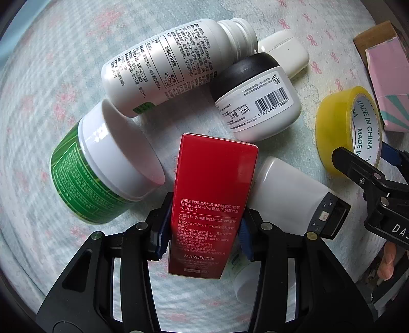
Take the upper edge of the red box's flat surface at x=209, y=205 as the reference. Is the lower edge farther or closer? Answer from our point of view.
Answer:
farther
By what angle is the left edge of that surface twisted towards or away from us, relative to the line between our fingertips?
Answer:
3 degrees towards us
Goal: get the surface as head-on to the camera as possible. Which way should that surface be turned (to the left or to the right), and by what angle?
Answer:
turn it 6 degrees to the left
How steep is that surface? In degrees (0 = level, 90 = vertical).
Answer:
1 degree
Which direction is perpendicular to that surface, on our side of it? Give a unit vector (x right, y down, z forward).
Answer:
x=0.06, y=0.17, z=-0.98
